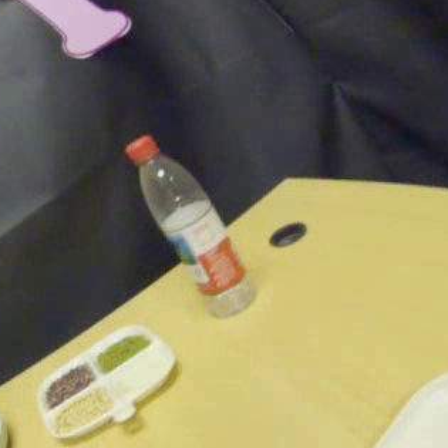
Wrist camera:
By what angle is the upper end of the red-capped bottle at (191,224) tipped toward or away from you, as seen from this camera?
Toward by 8 deg
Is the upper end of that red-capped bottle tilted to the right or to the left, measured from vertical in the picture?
Left
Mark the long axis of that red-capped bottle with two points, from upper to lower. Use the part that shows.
(134,140) and (238,312)
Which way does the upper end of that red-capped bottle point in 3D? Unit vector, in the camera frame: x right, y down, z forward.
x=-0.45, y=-0.88, z=-0.16
